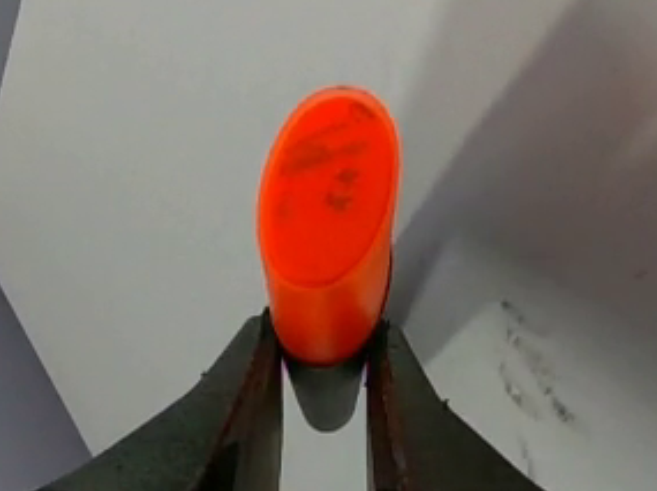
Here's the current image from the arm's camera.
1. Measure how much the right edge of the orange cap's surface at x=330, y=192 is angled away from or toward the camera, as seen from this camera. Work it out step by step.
Normal (right, down, forward): (0.06, -0.05, -1.00)
Result: away by 4 degrees
